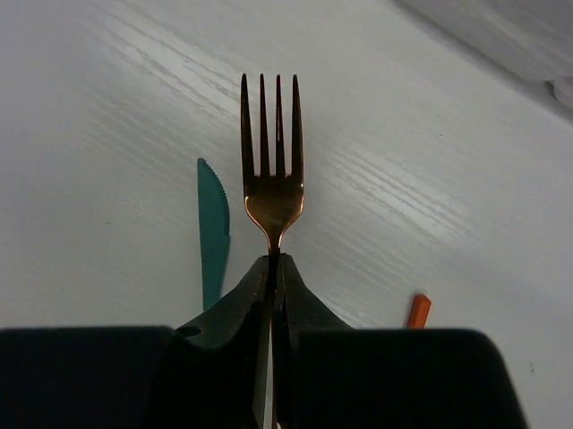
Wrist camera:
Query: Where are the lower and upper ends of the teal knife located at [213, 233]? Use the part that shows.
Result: [215, 308] and [211, 158]
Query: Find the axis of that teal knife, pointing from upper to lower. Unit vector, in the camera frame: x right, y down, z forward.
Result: [-0.02, 0.98, 0.22]
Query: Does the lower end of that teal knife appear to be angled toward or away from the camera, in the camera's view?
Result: Away from the camera
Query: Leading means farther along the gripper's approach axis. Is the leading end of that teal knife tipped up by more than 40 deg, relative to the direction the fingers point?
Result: Yes
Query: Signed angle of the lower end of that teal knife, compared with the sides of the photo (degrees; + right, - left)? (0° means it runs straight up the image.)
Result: 1
